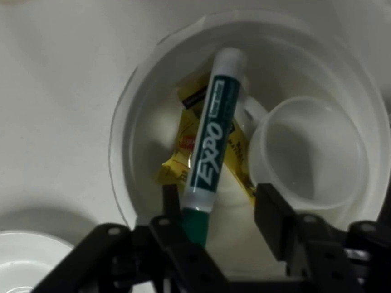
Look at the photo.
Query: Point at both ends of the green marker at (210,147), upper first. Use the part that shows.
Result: (232,47) and (189,243)
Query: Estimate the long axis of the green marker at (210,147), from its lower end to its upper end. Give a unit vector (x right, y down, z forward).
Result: [0.21, -0.97, 0.12]
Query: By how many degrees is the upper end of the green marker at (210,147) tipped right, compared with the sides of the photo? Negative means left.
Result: 12
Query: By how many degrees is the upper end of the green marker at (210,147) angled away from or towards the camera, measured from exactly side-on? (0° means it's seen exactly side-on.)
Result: 8 degrees away
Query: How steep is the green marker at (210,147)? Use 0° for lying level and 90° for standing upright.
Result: 5 degrees
